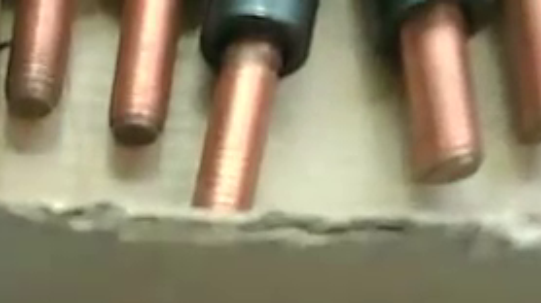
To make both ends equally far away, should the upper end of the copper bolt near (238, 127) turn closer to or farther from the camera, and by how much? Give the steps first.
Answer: Ends: upper (257, 38); lower (219, 210)
Axis, lower to upper (right, down, forward): (0.17, -0.92, 0.34)
Result: turn it 21° closer to the camera
